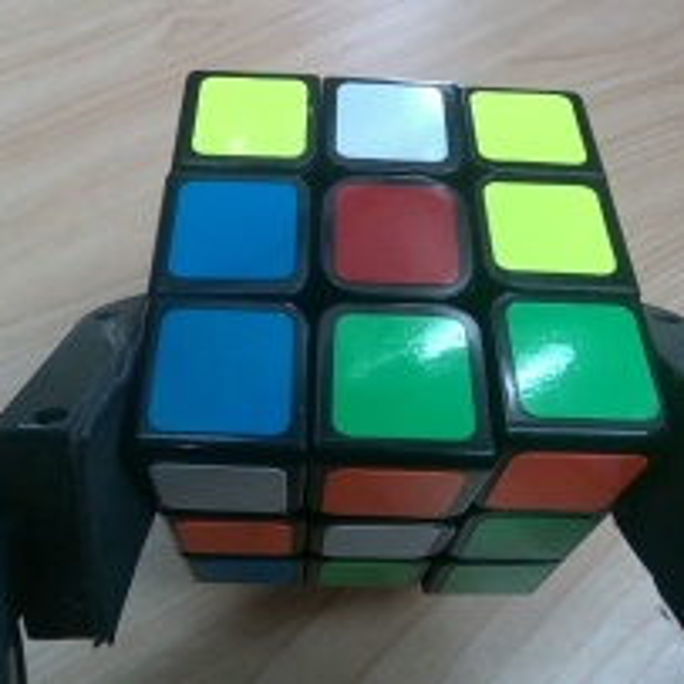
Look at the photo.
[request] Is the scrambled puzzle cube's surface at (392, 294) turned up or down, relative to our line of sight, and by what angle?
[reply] Up by 31 degrees.
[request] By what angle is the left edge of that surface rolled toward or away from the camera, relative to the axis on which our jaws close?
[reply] Toward by 1 degree.
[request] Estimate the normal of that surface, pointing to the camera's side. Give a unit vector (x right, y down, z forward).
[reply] (0.05, -0.46, -0.88)
